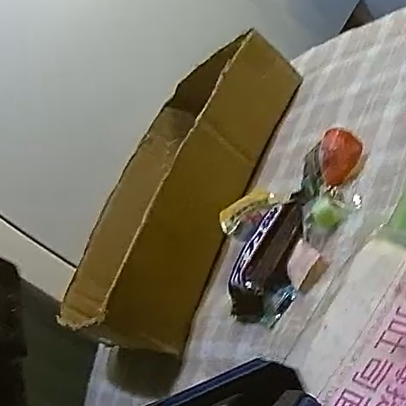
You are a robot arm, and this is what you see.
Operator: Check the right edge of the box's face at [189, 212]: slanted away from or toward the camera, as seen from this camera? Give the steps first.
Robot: Normal (right, down, forward): (0.52, -0.12, -0.85)
Result: Away
